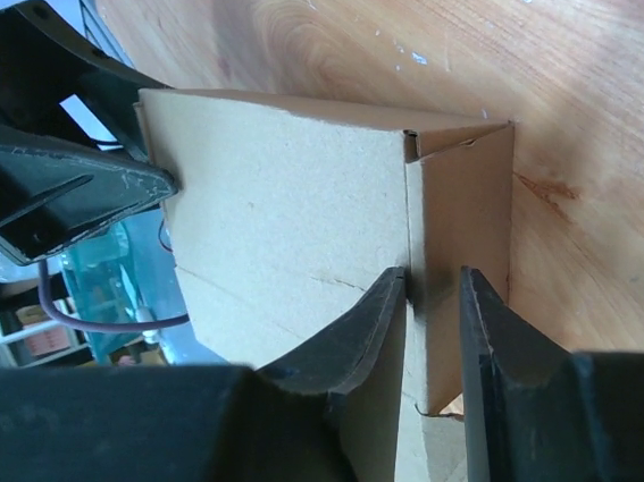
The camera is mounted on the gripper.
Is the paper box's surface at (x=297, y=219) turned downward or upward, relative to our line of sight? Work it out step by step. Normal (right, down, forward): (-0.77, 0.30, -0.56)
Result: Down.
